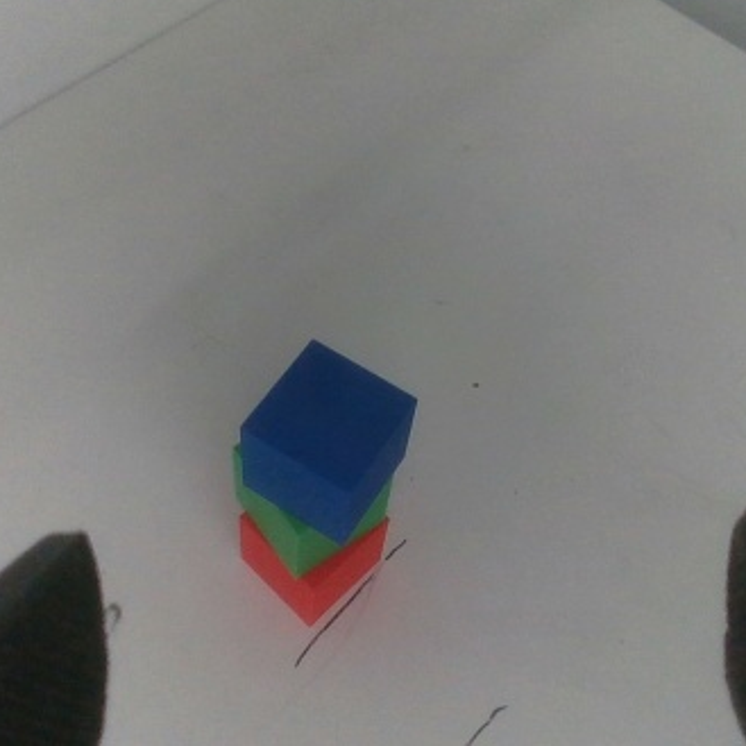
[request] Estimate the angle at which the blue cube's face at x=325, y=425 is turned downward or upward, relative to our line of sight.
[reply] Upward by 25 deg
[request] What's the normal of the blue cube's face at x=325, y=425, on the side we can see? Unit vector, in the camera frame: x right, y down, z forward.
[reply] [0.03, -0.47, -0.88]
